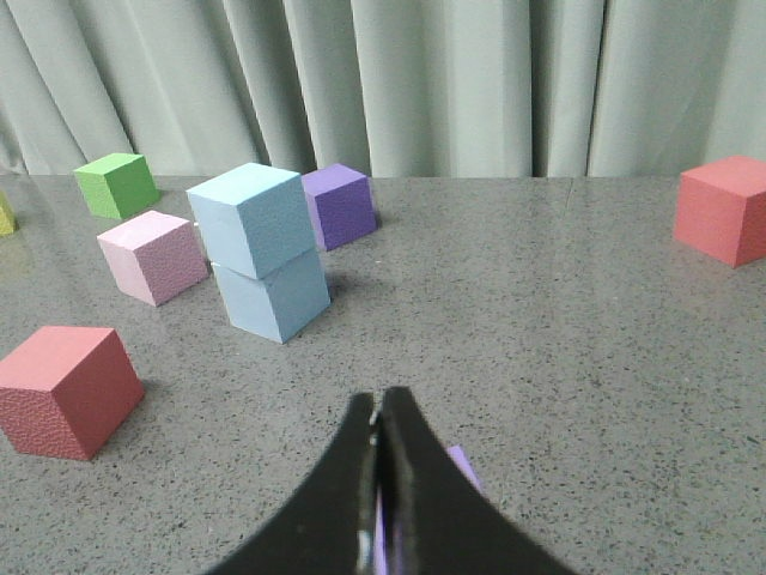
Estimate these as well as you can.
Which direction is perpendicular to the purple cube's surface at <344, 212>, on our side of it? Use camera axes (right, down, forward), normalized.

[0.54, 0.37, -0.75]

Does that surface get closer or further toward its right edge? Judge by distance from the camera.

further

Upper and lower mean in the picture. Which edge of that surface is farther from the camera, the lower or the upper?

lower

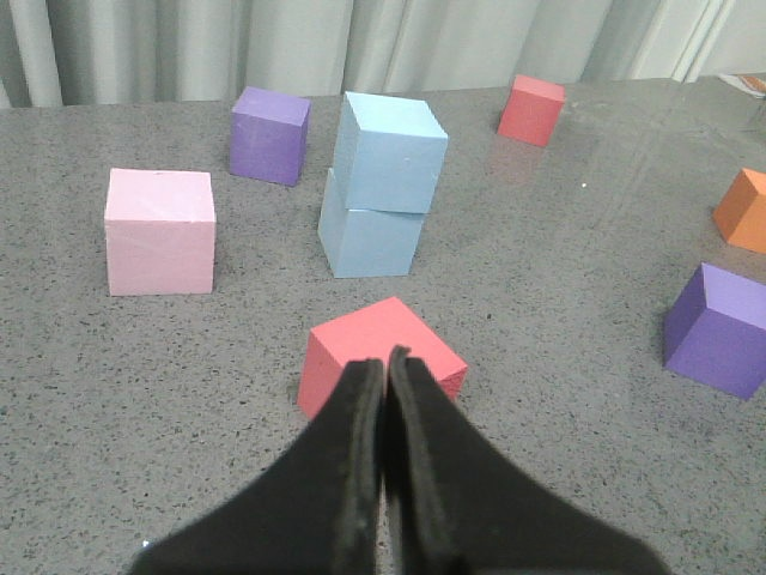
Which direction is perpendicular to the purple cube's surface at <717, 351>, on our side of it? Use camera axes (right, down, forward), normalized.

[-0.34, 0.52, -0.78]

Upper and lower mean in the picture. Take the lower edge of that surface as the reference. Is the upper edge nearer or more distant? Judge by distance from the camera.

nearer

